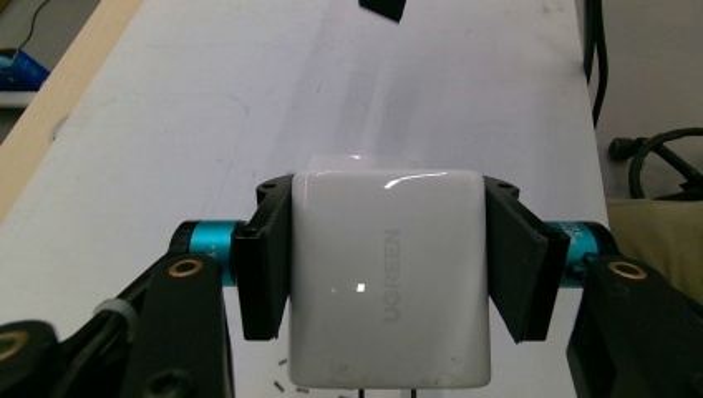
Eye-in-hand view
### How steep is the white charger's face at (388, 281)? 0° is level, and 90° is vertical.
20°

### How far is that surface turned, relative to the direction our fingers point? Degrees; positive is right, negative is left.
-3

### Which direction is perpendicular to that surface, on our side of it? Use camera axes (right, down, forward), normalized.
x=-0.04, y=-0.15, z=-0.99

